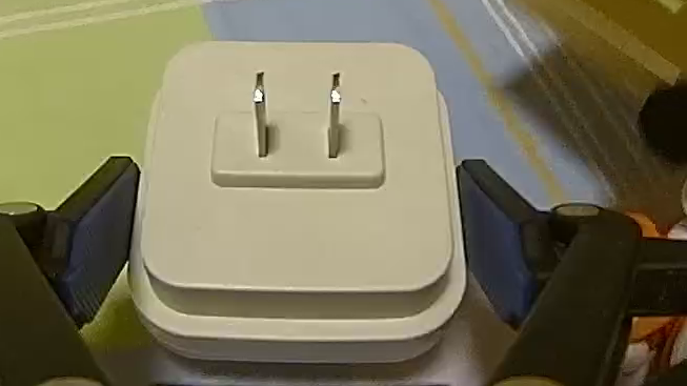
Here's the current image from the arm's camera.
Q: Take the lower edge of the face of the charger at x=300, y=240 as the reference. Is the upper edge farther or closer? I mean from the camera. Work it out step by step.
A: Normal (right, down, forward): [0.05, -0.48, -0.88]
Result: farther
